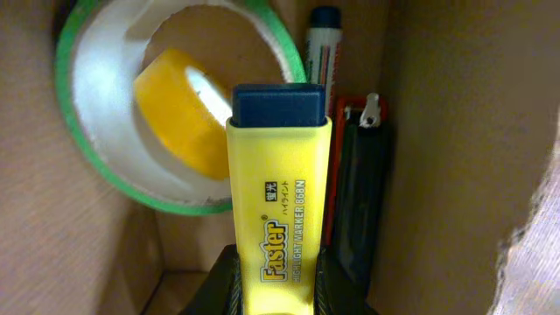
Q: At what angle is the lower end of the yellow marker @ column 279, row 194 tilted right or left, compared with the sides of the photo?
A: 0°.
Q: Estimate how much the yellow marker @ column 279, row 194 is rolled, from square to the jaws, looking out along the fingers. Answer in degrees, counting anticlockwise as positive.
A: 1
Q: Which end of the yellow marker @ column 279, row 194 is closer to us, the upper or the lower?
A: Upper.
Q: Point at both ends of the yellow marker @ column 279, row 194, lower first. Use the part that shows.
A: column 280, row 314 and column 278, row 84
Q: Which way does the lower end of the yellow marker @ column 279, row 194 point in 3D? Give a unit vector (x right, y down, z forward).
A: (0.01, 0.93, 0.37)
